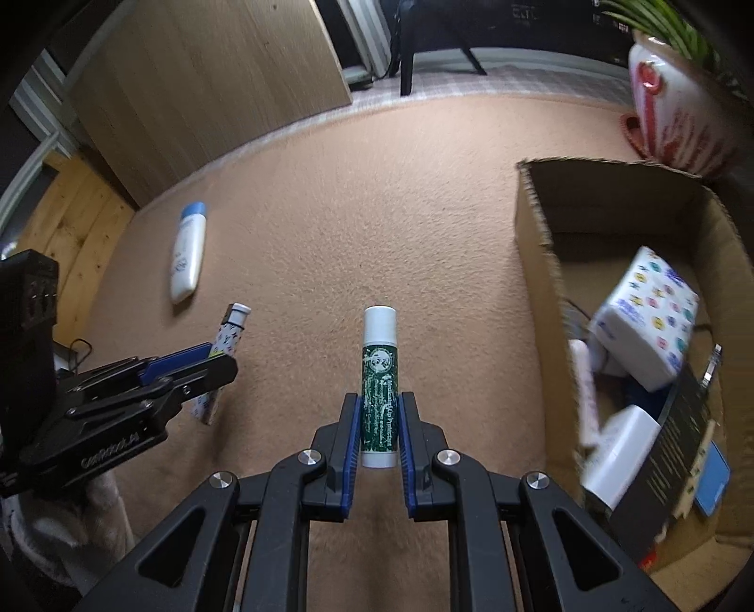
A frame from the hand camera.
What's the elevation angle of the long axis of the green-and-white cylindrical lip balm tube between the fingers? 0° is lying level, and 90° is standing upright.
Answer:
2 degrees
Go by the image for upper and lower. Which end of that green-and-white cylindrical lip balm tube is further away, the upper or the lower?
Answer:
Upper
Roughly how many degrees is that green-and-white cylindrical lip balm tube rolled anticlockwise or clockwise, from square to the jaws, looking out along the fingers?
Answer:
Clockwise by 2 degrees
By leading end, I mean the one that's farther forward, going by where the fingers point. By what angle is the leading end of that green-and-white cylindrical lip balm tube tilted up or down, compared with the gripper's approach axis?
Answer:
Up by 55 degrees
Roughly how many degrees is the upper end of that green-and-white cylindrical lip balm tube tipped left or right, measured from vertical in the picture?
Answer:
Right by 2 degrees
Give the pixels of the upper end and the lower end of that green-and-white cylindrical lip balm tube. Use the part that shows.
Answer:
x=381, y=305 and x=376, y=467
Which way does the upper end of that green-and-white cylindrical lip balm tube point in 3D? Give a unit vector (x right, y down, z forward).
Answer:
(0.03, -0.91, 0.41)
